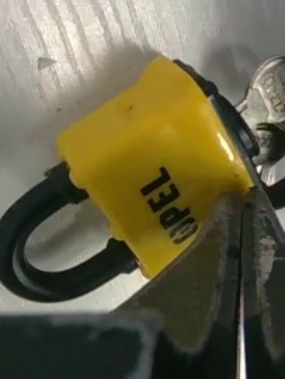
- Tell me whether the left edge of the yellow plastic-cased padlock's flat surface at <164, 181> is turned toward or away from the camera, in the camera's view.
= toward the camera
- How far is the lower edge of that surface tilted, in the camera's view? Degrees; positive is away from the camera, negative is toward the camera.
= 23
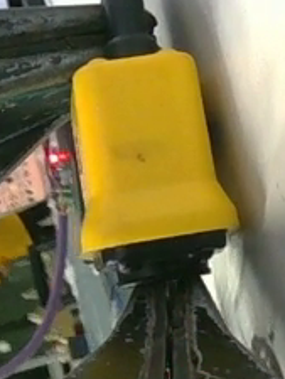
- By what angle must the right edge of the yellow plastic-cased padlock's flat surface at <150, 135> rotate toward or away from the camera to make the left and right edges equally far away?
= turn it 4° toward the camera
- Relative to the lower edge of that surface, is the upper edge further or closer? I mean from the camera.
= further
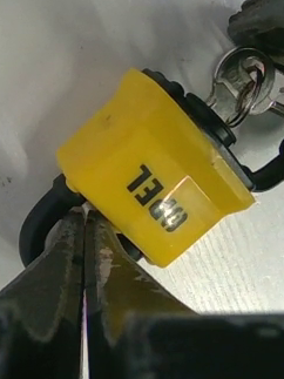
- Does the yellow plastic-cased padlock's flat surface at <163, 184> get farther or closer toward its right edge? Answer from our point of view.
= farther
